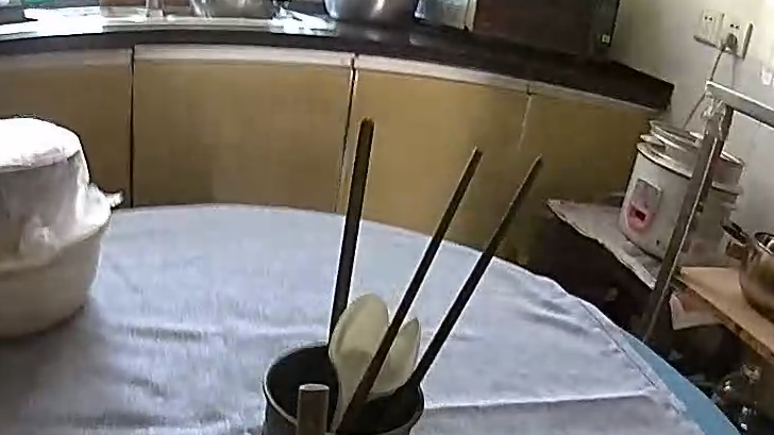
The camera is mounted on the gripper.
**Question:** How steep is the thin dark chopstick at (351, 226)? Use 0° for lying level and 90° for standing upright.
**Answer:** 57 degrees

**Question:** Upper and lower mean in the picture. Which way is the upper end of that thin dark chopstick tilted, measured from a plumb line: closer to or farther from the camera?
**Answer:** farther

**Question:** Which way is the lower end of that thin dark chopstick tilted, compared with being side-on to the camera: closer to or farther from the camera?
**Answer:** closer

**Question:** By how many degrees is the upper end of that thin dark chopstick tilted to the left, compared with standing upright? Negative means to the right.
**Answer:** 0

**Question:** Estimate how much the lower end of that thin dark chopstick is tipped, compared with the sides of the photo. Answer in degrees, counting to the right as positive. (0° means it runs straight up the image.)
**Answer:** -9

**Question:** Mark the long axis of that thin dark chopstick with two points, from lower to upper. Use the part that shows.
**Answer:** (335, 336) and (367, 118)

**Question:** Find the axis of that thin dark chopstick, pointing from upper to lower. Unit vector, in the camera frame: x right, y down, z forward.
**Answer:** (-0.14, 0.97, -0.21)

